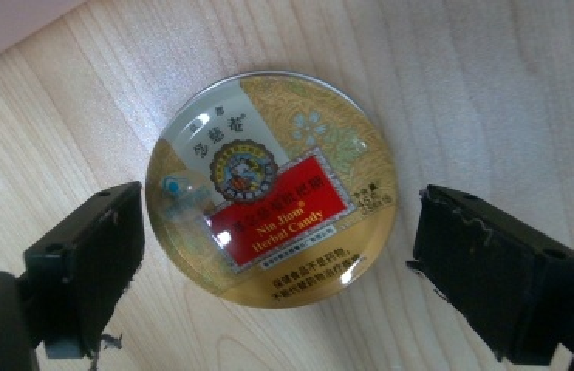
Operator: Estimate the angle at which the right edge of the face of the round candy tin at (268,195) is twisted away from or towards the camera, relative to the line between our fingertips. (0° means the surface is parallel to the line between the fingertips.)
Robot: Towards the camera by 6 degrees
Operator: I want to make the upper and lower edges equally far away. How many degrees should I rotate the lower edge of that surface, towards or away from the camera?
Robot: Turn it towards the camera by 16 degrees
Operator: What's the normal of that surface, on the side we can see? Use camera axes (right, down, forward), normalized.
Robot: (0.01, 0.25, -0.97)
